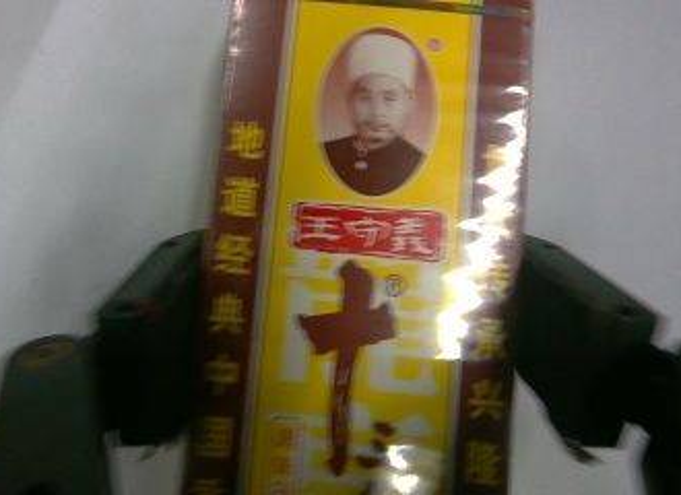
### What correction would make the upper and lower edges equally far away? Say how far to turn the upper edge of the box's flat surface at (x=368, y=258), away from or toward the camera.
Turn it toward the camera by 4 degrees

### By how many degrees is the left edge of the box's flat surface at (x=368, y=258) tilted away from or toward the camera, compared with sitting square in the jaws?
Away by 1 degree

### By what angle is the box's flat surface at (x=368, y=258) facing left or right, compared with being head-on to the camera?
Right by 6 degrees

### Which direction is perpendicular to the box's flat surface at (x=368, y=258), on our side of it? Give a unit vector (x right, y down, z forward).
(0.05, -0.09, -0.99)

